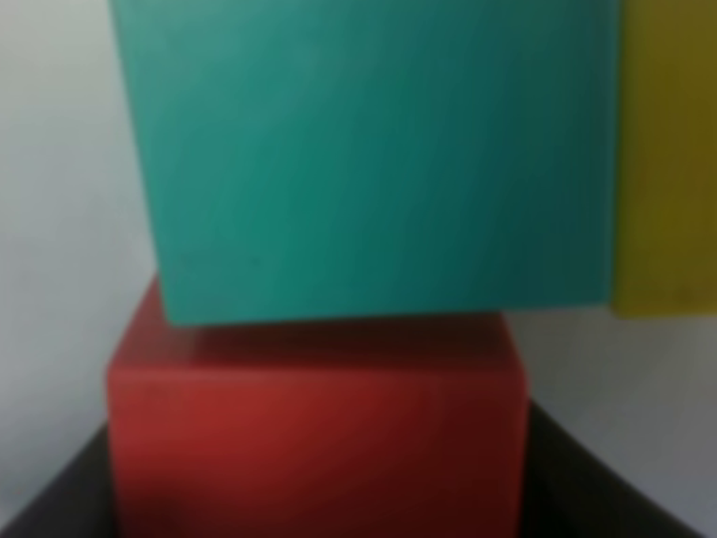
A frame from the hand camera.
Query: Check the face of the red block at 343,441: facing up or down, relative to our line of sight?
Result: Down
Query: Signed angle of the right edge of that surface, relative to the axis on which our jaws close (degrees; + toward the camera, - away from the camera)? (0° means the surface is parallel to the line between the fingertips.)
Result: 5
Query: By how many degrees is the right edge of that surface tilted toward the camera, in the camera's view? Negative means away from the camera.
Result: 0
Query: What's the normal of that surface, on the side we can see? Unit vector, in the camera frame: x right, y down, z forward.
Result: [0.03, 0.40, -0.92]
